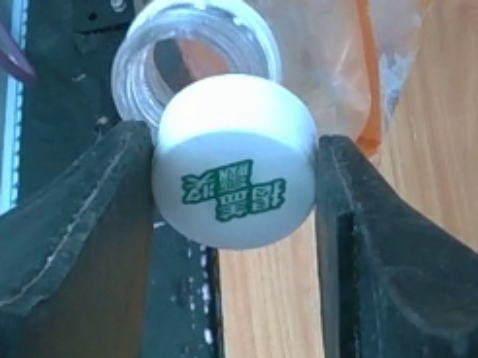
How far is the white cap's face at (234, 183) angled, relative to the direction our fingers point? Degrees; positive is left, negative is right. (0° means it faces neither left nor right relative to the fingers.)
-4
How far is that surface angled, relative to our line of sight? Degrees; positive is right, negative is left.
2
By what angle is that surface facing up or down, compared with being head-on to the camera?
down by 34 degrees
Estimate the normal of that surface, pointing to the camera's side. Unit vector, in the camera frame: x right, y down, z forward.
[0.03, 0.55, -0.84]
